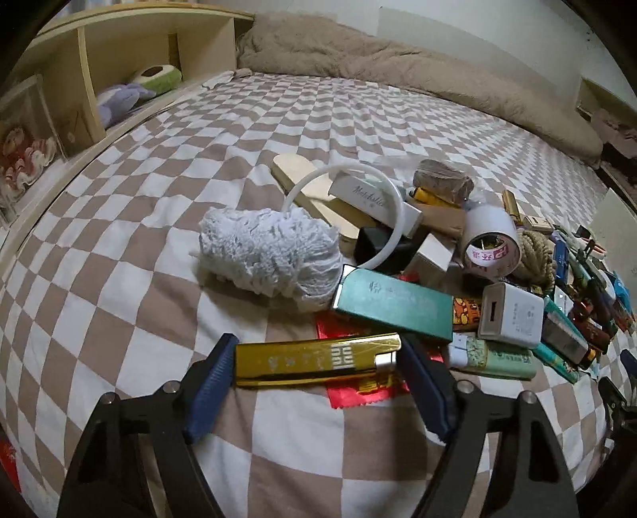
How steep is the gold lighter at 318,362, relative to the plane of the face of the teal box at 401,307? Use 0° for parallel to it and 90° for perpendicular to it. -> 2 deg.
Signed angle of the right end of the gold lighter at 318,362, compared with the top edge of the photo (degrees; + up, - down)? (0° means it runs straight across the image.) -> 5
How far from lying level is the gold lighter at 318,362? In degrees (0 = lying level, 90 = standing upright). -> 5 deg.
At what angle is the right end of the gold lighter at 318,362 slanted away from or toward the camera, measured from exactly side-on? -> 3 deg away from the camera.
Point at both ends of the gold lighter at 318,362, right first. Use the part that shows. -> 402,350 and 234,366
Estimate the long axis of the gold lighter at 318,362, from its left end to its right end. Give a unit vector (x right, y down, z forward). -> x=0.99, y=-0.07, z=0.08
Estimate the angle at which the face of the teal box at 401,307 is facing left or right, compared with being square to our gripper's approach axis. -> 3 deg right.
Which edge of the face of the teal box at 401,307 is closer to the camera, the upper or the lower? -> The lower edge.
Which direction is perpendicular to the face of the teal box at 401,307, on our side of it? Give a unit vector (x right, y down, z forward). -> x=0.06, y=-0.53, z=-0.85
